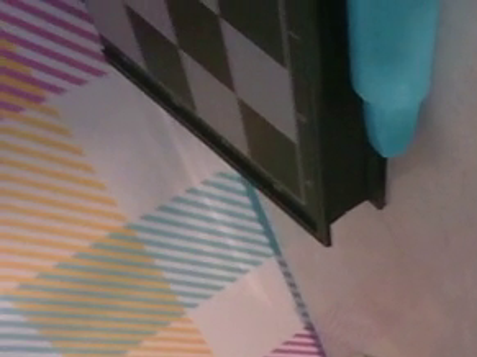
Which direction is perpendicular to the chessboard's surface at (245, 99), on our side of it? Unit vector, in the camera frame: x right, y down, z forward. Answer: (-0.78, 0.51, -0.35)
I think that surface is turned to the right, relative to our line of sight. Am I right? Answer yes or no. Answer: no
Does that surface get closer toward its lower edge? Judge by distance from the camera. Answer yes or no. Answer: no
